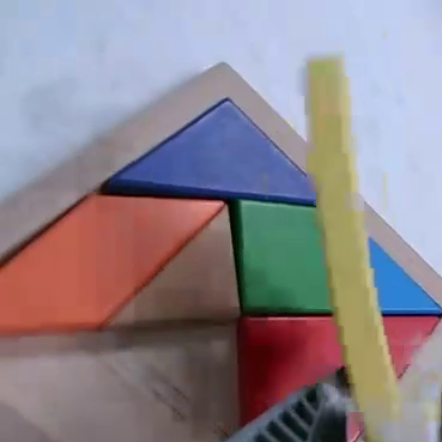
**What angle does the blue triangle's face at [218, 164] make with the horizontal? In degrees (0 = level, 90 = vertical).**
2°.

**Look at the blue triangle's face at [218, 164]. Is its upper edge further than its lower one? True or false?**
True.

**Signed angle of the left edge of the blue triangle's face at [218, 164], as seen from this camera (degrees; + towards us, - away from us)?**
16

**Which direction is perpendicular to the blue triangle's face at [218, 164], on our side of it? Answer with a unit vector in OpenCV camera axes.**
[0.24, -0.38, -0.89]

